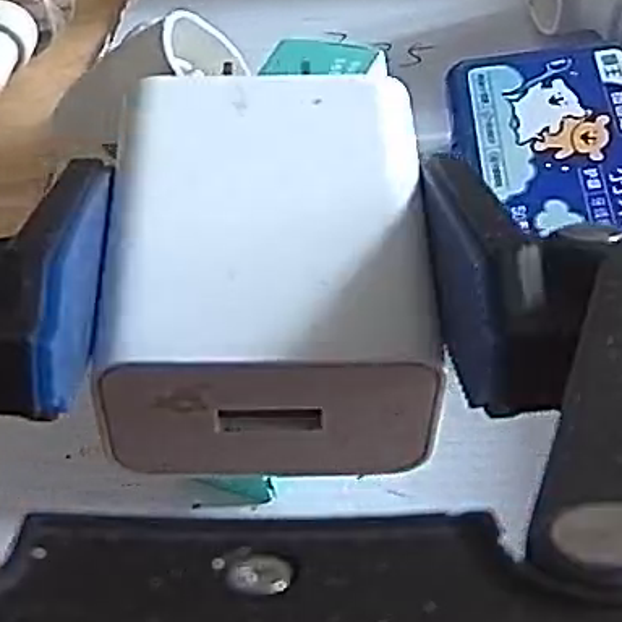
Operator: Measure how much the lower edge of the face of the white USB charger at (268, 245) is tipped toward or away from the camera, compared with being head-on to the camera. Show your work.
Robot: Normal (right, down, forward): (0.01, -0.55, -0.83)
Result: Toward by 37 deg.
